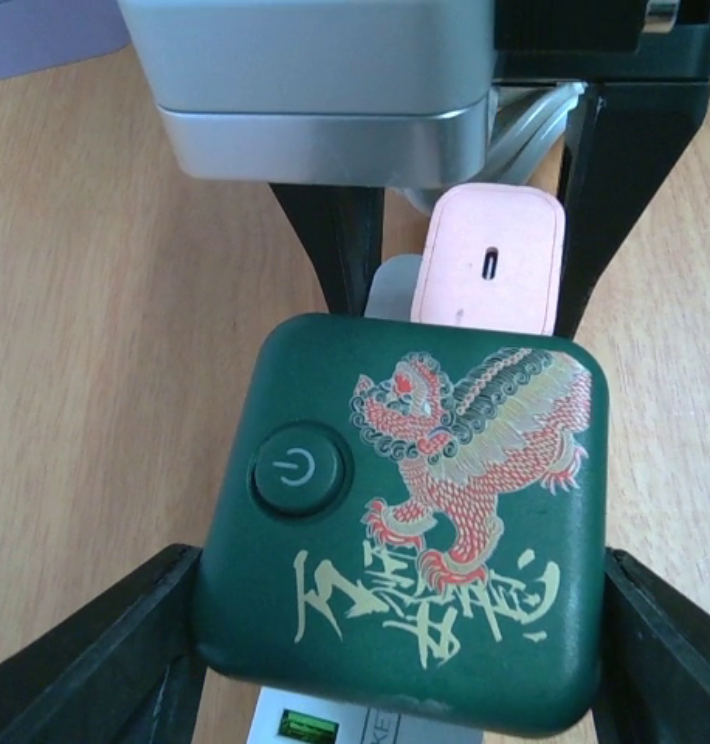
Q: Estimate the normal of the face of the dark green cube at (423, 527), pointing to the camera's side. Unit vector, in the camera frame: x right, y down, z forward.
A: [-0.15, -0.36, -0.92]
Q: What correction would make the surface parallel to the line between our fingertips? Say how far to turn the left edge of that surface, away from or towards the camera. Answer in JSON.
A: {"turn": "towards", "degrees": 5}
